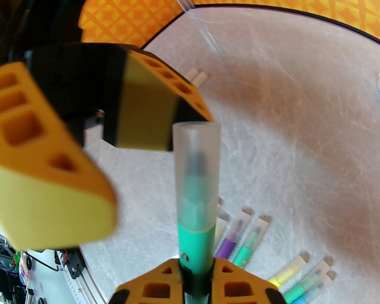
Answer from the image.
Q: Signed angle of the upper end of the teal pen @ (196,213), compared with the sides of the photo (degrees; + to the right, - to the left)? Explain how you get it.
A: Ends: upper (197,122); lower (195,302)
Result: 1
